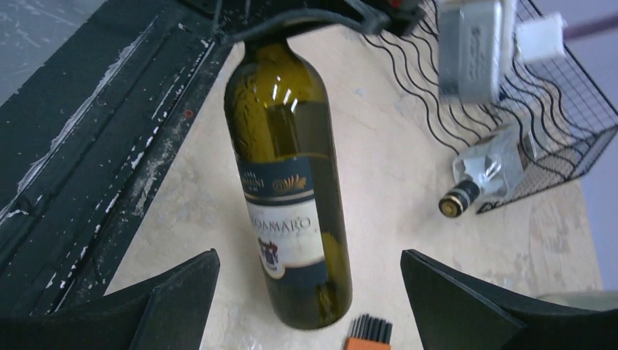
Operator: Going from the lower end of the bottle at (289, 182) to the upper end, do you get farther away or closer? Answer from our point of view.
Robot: closer
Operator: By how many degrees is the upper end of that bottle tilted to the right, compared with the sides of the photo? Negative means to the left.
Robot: -11
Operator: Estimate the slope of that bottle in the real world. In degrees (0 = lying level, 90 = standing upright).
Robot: 28°
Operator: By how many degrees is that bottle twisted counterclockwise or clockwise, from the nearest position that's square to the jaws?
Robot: 11° CCW
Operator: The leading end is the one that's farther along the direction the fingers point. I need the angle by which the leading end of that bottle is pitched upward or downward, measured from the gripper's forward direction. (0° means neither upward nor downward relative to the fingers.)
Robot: 61° up
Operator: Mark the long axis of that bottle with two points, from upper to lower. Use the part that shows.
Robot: (262, 37) and (316, 328)
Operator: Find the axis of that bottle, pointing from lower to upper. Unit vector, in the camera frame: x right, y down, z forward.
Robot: [-0.17, -0.96, -0.21]
